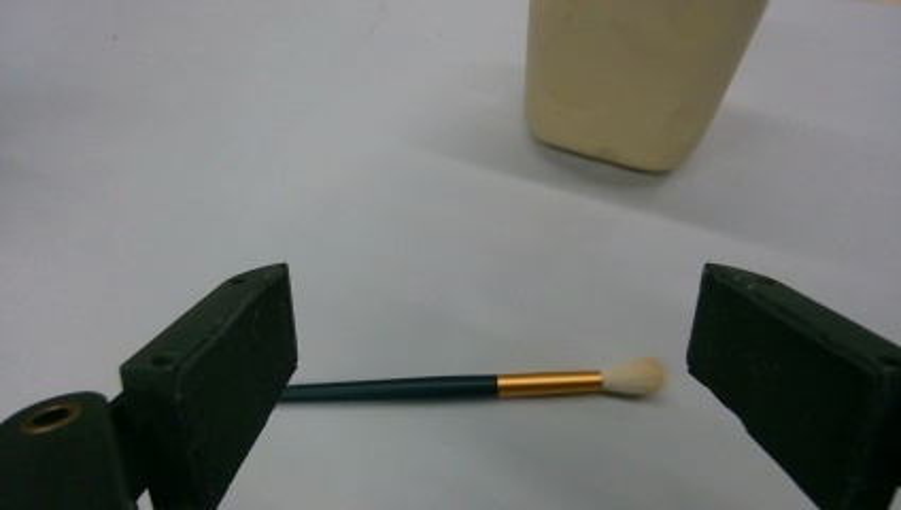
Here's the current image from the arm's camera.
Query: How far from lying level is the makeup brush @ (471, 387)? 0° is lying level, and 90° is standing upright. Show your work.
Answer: Ends: right (665, 379); left (281, 393)
Axis, left to right (right, down, forward): x=1.00, y=-0.06, z=-0.08
Up: x=-0.07, y=-0.59, z=-0.80
Result: 2 degrees
